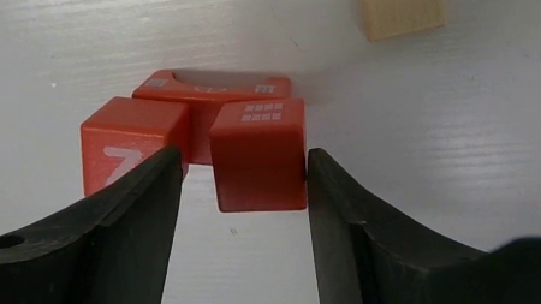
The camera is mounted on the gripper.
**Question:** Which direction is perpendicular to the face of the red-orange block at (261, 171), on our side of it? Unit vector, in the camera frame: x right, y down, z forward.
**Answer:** x=-0.05, y=0.40, z=-0.92

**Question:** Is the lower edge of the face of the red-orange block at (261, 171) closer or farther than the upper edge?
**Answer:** Farther

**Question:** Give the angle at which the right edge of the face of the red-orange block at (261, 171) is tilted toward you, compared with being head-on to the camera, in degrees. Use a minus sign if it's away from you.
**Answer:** 4

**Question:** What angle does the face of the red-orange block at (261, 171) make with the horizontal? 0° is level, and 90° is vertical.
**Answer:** 2 degrees

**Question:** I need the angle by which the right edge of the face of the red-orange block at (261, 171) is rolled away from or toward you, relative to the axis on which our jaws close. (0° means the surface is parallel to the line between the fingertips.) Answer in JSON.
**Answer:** {"direction": "toward", "degrees": 4}

